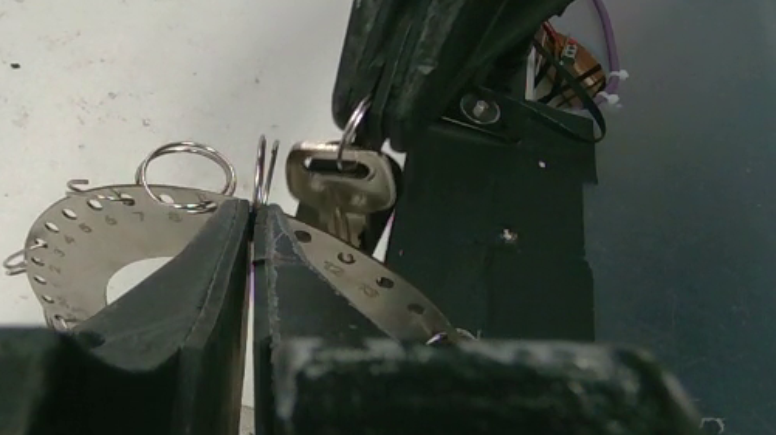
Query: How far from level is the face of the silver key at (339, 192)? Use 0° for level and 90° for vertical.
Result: 81 degrees
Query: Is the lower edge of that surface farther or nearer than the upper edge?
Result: Farther
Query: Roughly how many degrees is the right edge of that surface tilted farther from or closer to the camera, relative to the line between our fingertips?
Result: 9 degrees closer
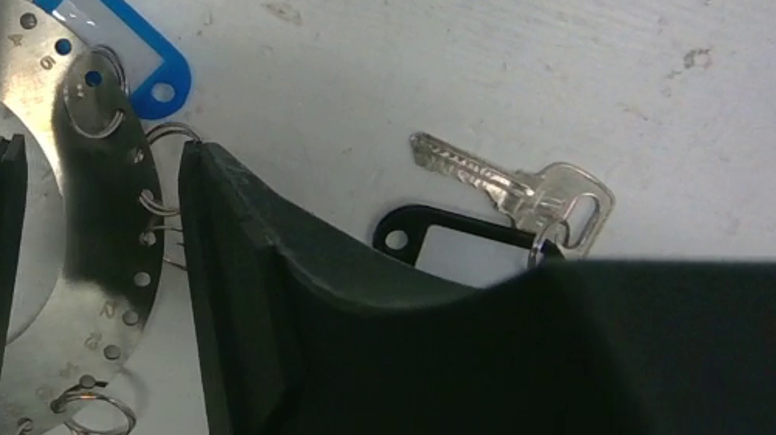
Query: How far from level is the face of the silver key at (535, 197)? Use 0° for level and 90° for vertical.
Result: 0 degrees
